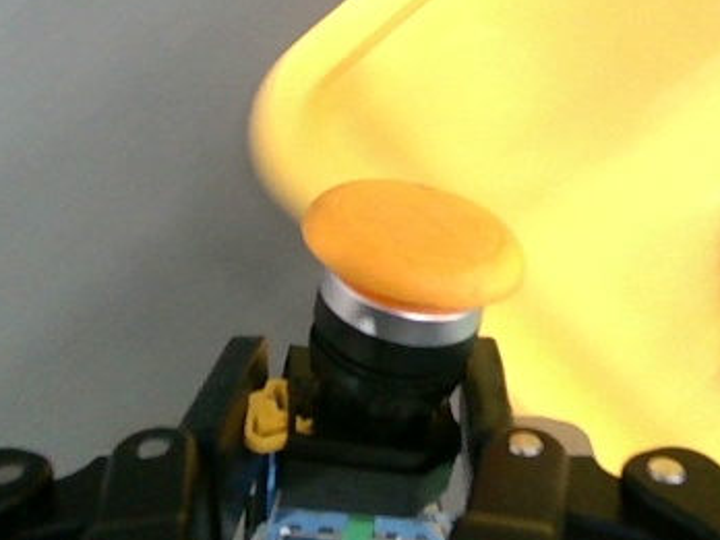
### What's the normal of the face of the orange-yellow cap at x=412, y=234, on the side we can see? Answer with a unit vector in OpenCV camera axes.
[0.15, -0.83, -0.54]

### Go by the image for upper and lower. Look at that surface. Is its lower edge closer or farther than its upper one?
Closer.

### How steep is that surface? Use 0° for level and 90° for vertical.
87°.

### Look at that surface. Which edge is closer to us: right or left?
The left edge.

